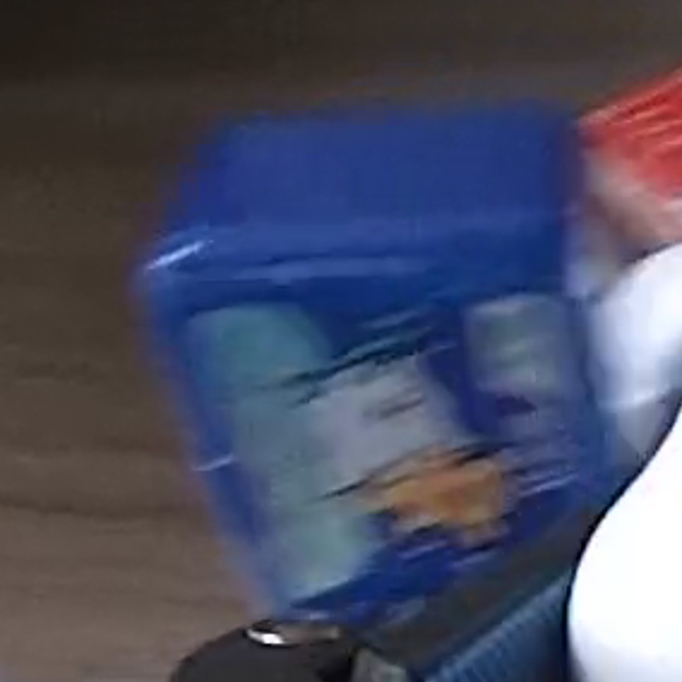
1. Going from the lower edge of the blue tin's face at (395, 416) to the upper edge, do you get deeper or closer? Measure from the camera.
closer
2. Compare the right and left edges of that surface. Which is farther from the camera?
the left edge
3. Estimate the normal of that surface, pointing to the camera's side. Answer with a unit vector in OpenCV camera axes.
x=-0.14, y=0.68, z=-0.72
